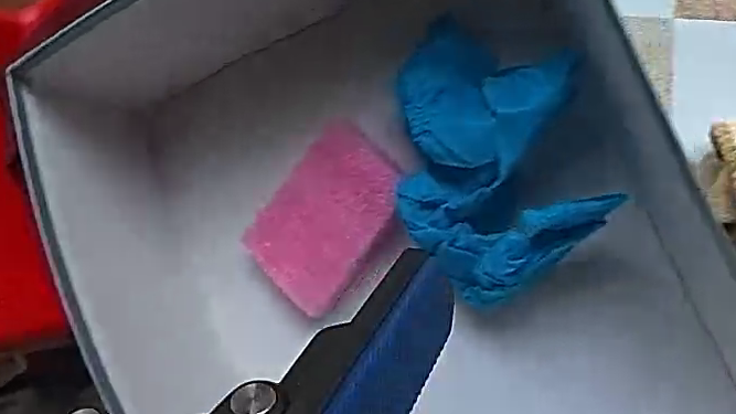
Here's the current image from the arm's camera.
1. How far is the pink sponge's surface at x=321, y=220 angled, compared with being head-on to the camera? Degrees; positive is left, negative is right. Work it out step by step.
Normal (right, down, forward): (-0.27, 0.01, -0.96)
Result: 20
